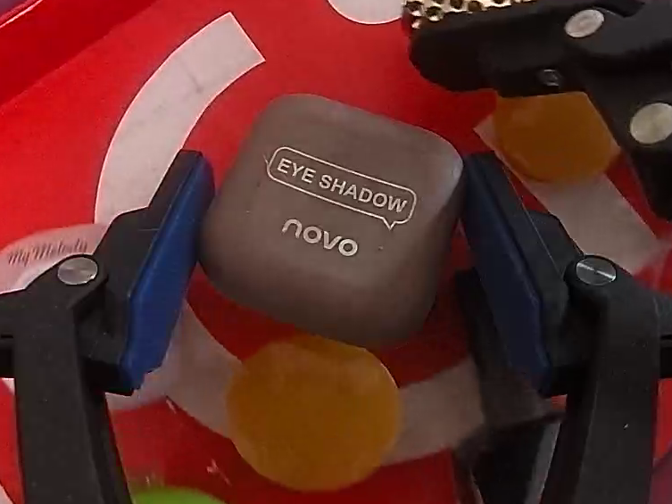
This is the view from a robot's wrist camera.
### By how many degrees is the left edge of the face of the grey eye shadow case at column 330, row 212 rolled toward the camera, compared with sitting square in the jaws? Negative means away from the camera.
0

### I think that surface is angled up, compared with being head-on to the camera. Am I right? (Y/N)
Y

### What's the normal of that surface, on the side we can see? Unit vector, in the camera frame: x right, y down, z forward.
(0.03, -0.26, -0.96)

